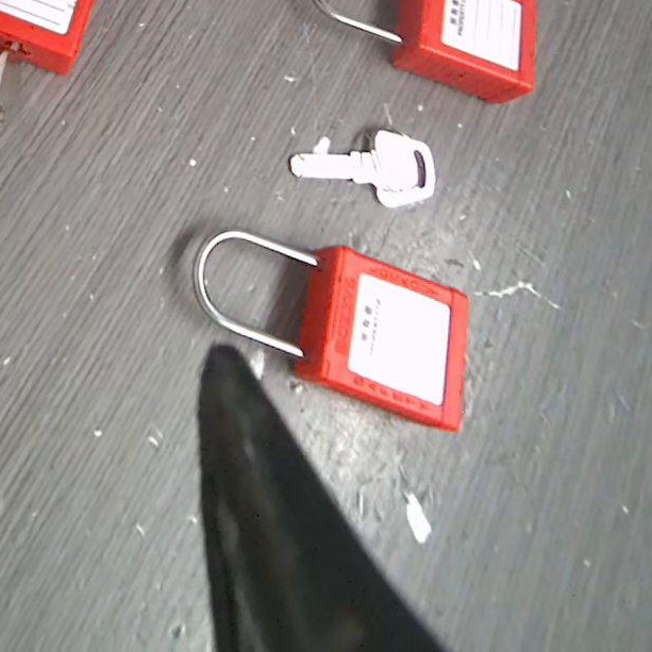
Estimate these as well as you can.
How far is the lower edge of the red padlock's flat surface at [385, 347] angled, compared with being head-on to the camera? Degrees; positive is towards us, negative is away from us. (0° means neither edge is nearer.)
1
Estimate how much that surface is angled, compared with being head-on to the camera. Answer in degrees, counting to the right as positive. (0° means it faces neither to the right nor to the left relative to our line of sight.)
30
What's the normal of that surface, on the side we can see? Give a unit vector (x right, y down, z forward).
[0.45, -0.03, -0.89]
